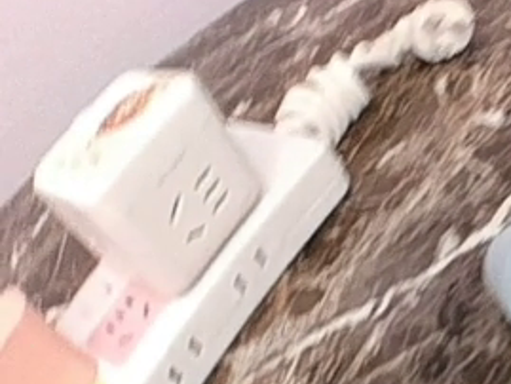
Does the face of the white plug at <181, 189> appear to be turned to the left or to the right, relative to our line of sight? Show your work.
Normal (right, down, forward): x=0.62, y=0.18, z=-0.76
Result: Right

